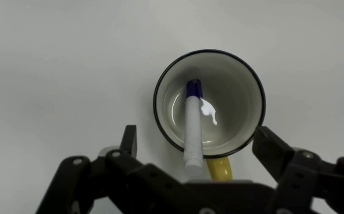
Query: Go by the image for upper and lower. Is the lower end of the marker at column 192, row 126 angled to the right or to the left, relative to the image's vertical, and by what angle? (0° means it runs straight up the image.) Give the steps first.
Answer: Ends: lower column 193, row 175; upper column 192, row 79
Result: 0°.
